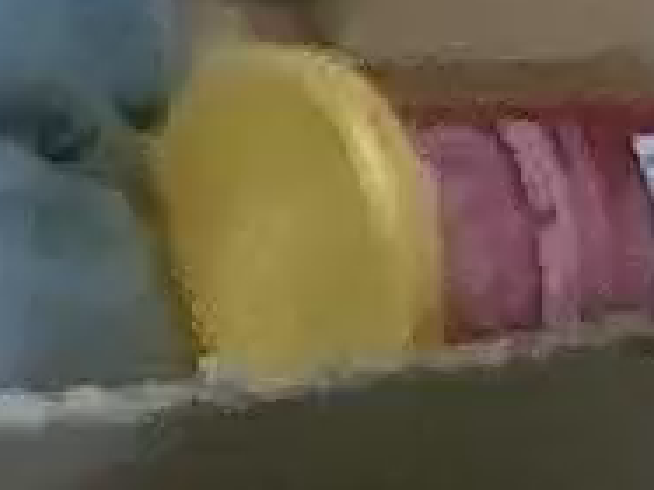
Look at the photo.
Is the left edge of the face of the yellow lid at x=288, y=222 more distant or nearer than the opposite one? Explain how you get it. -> Normal (right, down, forward): (-0.75, 0.05, -0.66)
Result: more distant
